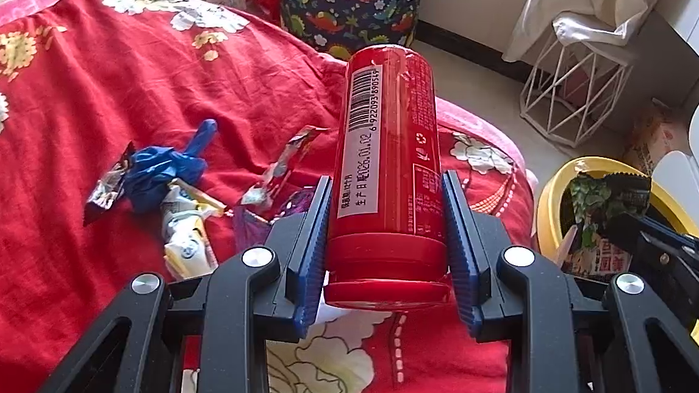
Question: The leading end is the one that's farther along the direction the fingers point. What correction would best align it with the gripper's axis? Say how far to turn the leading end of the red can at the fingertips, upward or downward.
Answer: turn it down by 35 degrees

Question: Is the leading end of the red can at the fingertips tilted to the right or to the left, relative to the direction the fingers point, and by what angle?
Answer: right by 2 degrees

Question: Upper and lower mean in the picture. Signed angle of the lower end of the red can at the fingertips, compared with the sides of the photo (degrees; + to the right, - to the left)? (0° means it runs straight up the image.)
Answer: -1

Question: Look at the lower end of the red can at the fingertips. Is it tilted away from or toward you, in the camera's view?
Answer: toward

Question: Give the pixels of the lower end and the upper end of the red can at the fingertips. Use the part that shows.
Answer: (385, 311) and (390, 44)

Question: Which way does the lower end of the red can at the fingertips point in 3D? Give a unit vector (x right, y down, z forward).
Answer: (-0.07, 0.91, -0.41)

